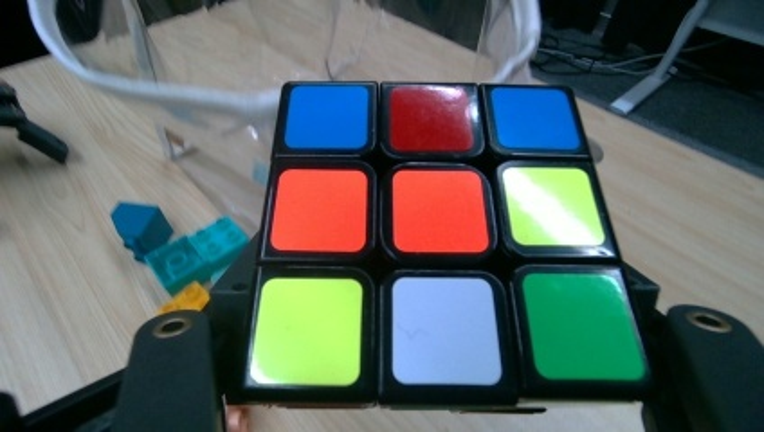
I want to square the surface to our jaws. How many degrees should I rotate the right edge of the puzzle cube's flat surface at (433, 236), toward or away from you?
turn it 1° away from me
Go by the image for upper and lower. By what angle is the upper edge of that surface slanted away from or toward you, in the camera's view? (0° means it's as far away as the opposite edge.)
24° away
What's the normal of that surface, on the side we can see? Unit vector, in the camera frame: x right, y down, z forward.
[-0.01, -0.45, -0.89]
